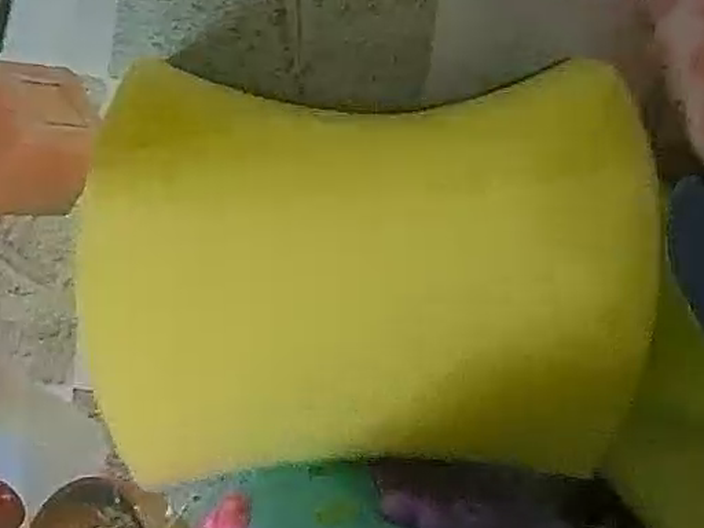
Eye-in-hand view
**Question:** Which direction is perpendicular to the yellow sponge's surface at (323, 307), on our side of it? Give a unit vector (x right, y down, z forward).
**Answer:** x=0.06, y=0.34, z=-0.94

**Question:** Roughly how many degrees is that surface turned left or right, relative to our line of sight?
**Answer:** right by 2°

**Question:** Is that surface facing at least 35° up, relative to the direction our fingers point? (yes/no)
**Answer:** no

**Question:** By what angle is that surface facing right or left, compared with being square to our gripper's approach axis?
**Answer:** 0°

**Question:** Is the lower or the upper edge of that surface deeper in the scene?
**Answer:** lower

